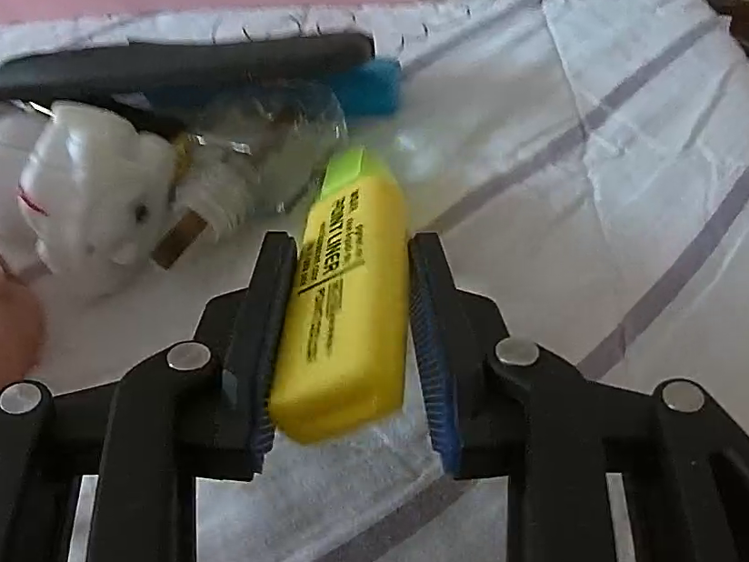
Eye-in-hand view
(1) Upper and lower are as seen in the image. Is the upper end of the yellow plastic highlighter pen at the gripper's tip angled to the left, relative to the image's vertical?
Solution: no
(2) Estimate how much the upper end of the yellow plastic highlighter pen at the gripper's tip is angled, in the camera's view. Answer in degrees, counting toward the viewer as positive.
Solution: -49
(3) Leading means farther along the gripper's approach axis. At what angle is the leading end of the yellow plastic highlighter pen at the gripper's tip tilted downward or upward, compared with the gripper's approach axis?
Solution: 11° up
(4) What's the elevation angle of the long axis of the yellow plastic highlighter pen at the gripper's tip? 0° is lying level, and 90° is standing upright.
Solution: 17°
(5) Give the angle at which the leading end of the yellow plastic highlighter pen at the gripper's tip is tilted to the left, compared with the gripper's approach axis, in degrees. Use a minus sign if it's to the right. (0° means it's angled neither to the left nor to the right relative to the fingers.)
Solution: -7
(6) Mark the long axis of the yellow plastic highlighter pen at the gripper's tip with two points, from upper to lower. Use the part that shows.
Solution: 374,150 and 325,449
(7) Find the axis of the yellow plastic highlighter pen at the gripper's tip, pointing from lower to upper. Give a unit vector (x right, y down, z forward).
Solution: (0.08, -0.67, 0.73)
